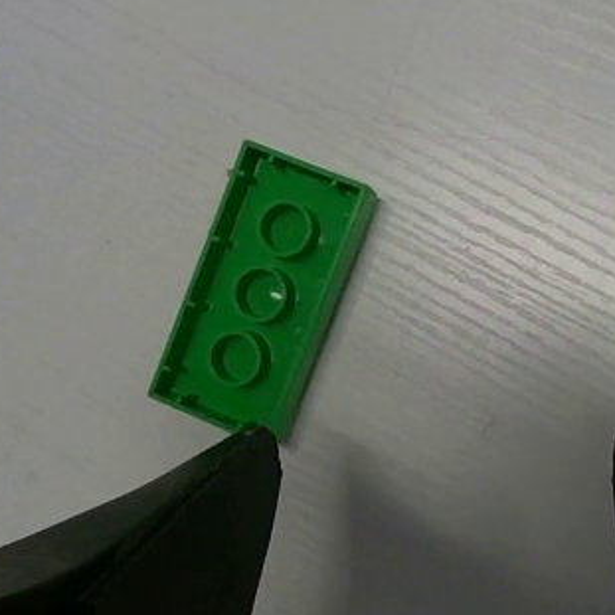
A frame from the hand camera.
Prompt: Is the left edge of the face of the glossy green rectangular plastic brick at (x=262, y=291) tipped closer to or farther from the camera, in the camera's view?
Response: Farther.

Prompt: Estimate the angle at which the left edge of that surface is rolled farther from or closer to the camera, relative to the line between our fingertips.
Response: 8 degrees farther.

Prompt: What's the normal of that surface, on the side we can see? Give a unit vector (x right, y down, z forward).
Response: (-0.34, -0.06, -0.94)

